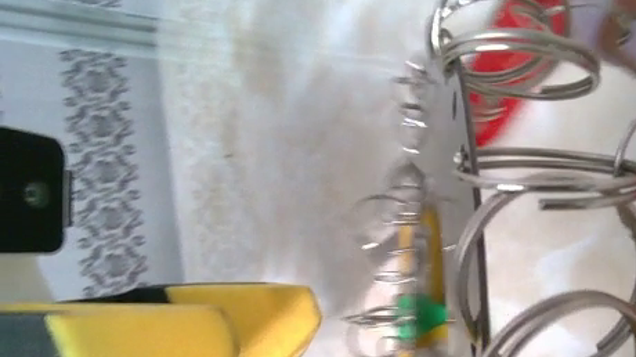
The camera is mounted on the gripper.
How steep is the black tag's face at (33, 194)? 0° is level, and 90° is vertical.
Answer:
41 degrees
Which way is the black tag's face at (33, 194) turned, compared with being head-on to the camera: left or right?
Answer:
right
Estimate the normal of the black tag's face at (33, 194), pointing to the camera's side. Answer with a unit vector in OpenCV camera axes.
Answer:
[0.94, -0.01, -0.34]
